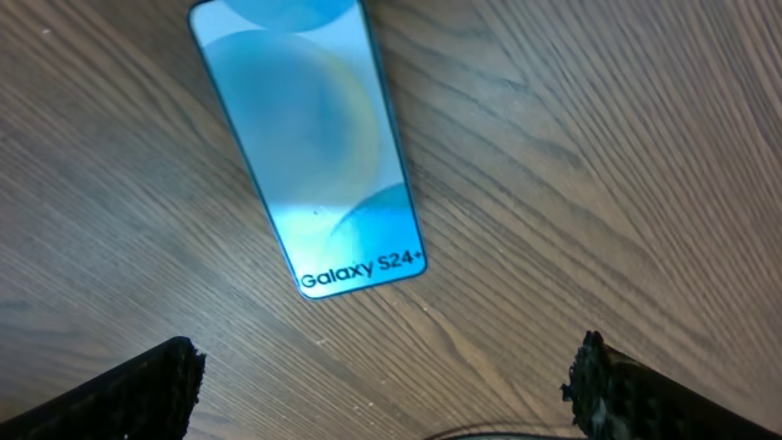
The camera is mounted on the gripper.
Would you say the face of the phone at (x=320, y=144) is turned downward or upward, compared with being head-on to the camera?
Down.
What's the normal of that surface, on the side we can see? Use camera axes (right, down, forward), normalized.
x=0.04, y=0.42, z=-0.91
